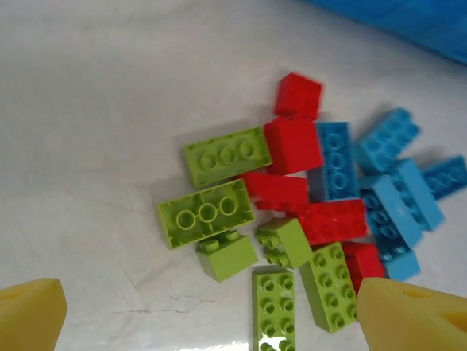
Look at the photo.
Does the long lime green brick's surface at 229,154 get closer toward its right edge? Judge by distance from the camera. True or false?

false

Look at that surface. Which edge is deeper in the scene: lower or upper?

upper

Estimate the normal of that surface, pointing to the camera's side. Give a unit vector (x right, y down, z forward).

(0.35, -0.15, -0.93)

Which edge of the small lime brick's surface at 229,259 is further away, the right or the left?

right

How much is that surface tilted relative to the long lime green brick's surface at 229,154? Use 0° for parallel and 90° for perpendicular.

4°

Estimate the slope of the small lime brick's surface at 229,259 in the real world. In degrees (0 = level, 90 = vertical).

2°

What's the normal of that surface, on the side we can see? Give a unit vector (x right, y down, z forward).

(0.35, -0.08, -0.93)

